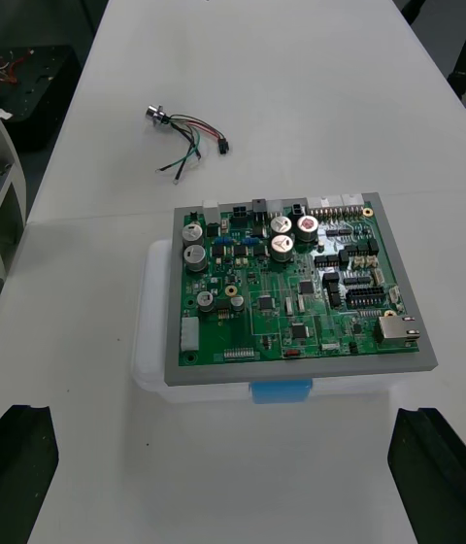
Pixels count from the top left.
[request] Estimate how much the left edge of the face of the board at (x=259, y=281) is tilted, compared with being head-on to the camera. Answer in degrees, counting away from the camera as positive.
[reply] 1
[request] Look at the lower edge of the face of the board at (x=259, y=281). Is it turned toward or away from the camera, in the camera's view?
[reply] Toward
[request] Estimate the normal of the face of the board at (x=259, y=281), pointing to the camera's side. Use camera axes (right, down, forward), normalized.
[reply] [-0.07, -0.48, -0.87]
